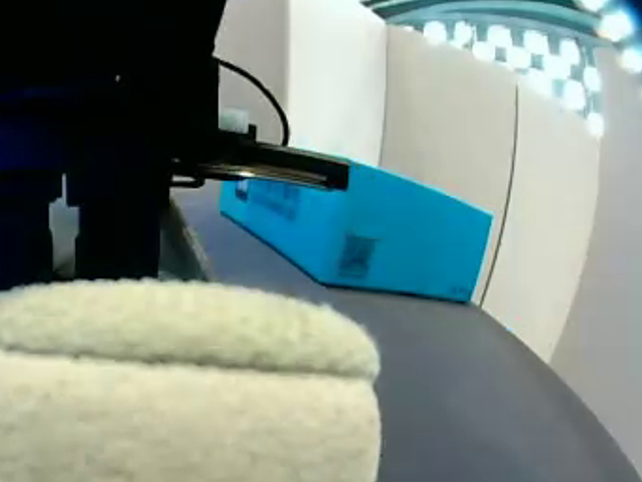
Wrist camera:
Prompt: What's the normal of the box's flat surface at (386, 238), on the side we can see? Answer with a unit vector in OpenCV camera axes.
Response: (0.52, 0.29, -0.80)

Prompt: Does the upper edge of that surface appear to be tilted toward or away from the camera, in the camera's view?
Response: Toward.

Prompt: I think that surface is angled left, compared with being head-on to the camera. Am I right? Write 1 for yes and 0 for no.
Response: 0

